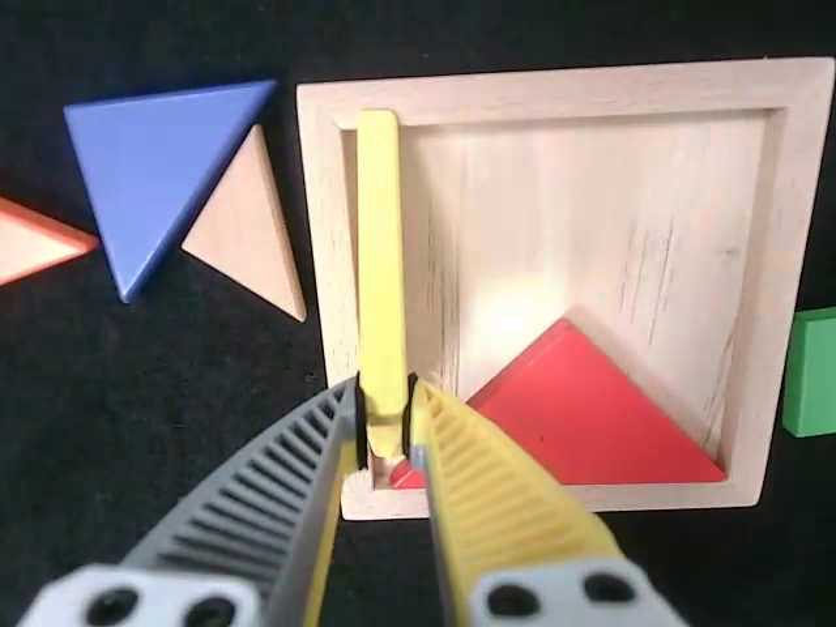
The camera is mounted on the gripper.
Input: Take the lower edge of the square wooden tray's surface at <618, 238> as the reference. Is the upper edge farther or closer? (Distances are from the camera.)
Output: Closer.
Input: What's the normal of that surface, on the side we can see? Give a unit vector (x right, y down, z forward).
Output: [0.00, 0.39, -0.92]
